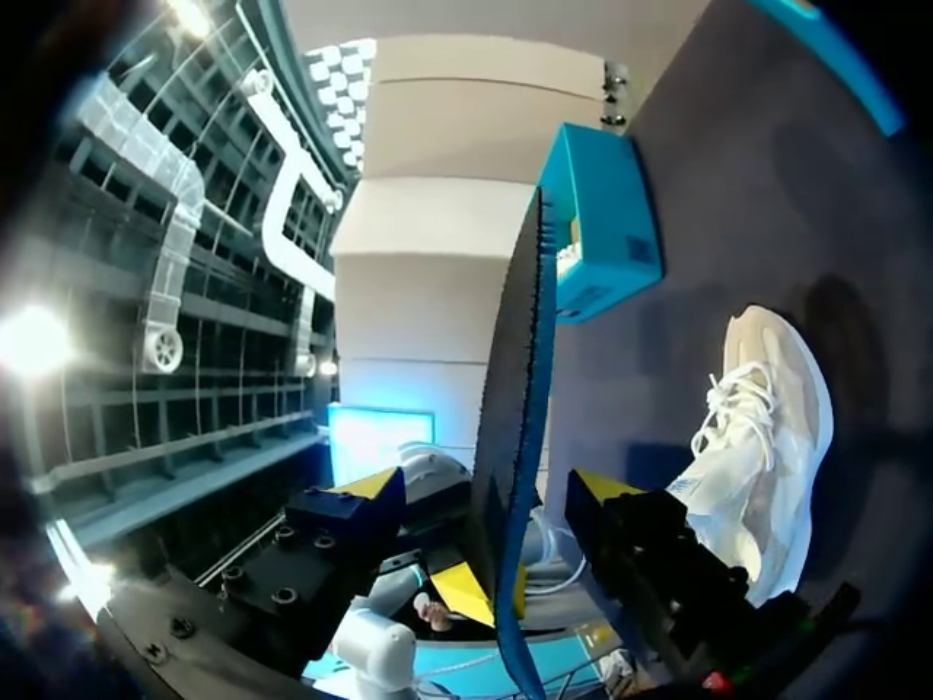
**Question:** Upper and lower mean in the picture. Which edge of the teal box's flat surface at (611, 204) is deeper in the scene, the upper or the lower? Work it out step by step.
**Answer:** Normal (right, down, forward): (0.04, -0.13, -0.99)
Result: The upper edge

